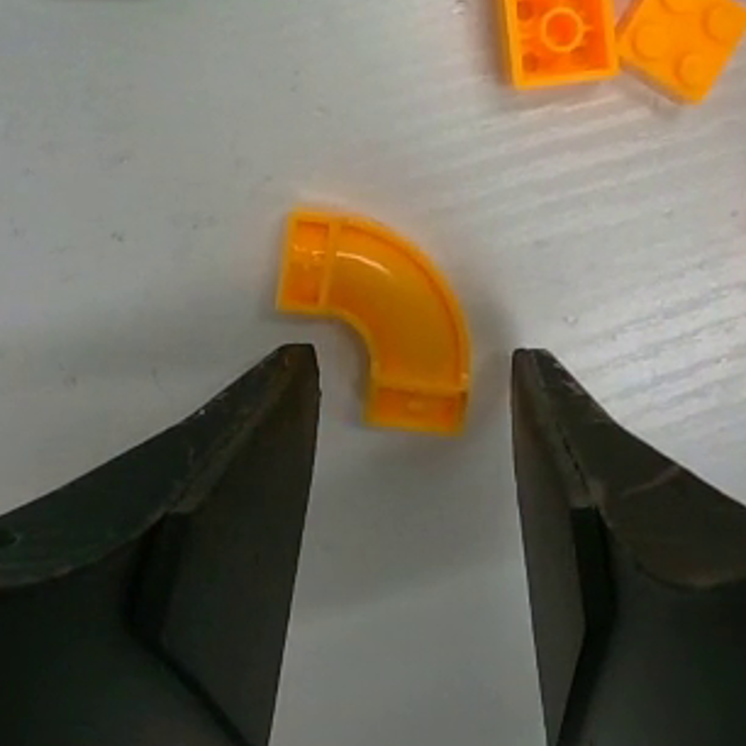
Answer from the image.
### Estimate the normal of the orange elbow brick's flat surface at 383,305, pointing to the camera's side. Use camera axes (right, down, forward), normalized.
x=0.08, y=0.22, z=-0.97

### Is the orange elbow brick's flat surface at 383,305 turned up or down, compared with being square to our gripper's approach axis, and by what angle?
up by 44 degrees

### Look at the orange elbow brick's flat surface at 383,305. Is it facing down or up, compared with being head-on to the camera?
down

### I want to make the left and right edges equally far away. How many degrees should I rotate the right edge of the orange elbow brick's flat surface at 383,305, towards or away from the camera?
turn it towards the camera by 5 degrees

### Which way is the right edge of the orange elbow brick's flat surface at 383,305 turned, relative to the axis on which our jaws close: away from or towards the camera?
away

